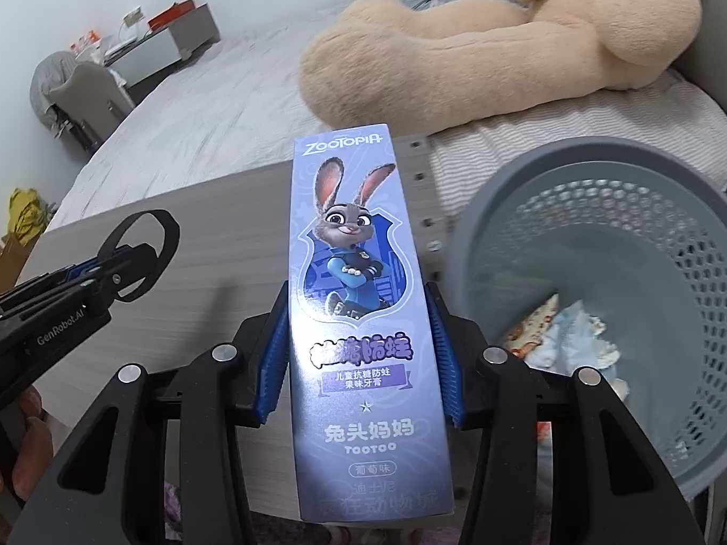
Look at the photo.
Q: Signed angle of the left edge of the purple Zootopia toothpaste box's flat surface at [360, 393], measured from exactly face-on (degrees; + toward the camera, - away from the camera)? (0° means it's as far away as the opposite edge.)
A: -4
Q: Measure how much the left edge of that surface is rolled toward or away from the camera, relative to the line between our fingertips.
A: 4 deg away from the camera
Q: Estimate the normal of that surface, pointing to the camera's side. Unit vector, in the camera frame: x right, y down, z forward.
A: [-0.06, -0.45, -0.89]
